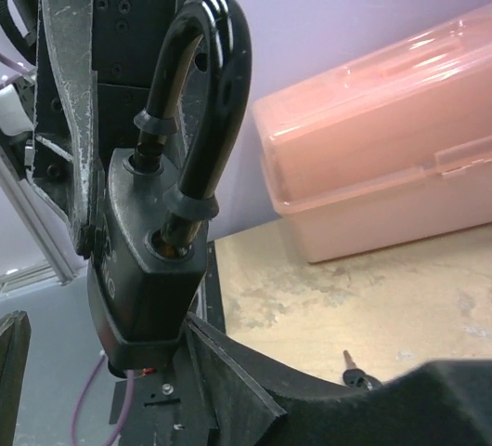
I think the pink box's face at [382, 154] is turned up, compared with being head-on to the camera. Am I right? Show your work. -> Normal (right, down, forward): x=0.00, y=0.41, z=-0.91
Result: no
